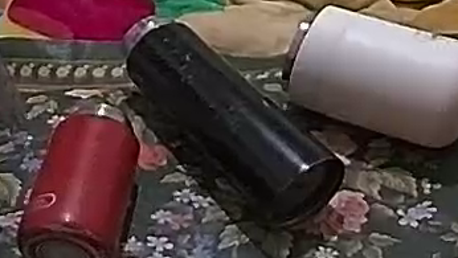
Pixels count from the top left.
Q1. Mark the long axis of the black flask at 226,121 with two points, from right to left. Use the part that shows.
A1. 323,207 and 131,31

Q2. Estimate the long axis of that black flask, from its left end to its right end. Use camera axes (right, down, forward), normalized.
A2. x=0.58, y=0.57, z=-0.58

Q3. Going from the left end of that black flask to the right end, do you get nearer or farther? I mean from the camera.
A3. Nearer.

